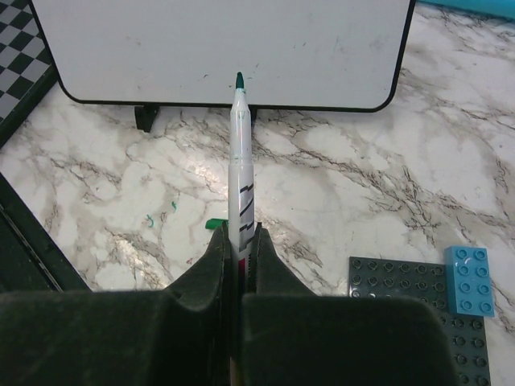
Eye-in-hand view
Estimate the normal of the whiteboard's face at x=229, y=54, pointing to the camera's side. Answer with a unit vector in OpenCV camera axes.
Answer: x=-0.13, y=0.64, z=-0.75
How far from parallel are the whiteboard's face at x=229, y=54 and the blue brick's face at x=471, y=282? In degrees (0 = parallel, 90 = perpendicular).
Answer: 62 degrees.
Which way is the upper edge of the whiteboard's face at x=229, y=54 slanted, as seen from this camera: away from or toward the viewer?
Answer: Toward the viewer.
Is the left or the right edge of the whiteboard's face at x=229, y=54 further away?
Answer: The left edge.
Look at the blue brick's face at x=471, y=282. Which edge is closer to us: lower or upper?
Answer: The lower edge.
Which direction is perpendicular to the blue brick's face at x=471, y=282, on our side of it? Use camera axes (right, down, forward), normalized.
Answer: x=-0.17, y=-0.37, z=-0.91
